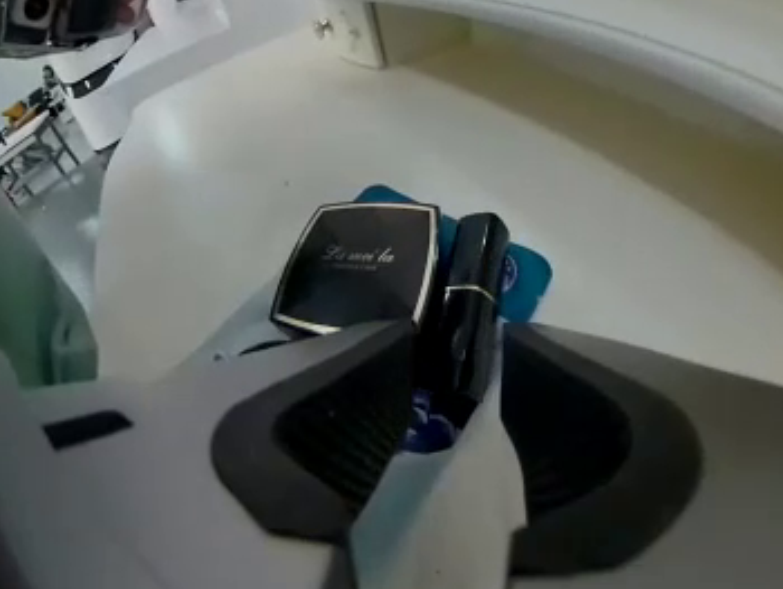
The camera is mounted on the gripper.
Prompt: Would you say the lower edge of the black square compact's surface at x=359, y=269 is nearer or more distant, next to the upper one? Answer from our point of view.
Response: Nearer

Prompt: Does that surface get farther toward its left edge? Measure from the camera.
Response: Yes

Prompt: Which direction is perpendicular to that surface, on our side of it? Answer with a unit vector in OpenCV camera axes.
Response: x=-0.25, y=-0.46, z=-0.85

